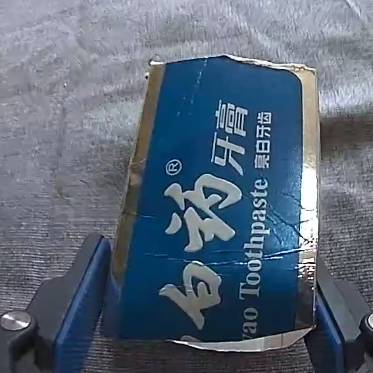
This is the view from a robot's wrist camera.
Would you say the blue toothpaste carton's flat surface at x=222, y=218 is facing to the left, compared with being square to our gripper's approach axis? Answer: Yes
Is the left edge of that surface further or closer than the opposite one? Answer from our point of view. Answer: Further
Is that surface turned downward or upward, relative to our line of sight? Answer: Upward
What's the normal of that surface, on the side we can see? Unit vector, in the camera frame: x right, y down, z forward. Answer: x=-0.23, y=-0.37, z=-0.90
